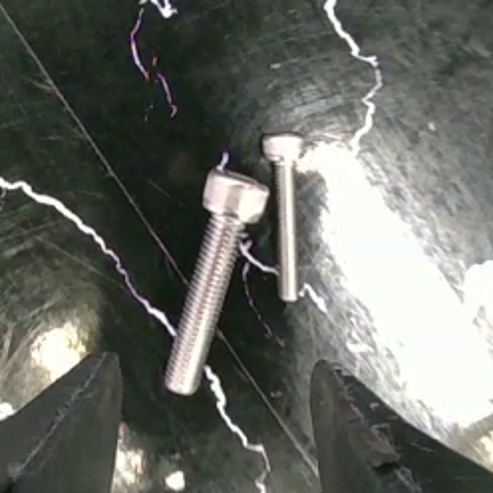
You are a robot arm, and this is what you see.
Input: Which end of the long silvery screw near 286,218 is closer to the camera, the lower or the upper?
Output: the upper end
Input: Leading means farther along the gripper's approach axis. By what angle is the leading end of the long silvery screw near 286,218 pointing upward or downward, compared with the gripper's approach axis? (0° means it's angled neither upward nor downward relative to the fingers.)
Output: 55 deg upward
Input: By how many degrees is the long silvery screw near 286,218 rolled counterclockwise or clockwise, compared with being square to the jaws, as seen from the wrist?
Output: 5 deg counterclockwise
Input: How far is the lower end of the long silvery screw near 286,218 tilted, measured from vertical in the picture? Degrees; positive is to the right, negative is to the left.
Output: 2
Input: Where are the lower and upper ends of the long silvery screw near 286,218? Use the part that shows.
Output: 289,301 and 283,133
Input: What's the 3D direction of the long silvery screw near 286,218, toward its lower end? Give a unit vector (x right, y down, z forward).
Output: (0.05, 0.98, 0.21)
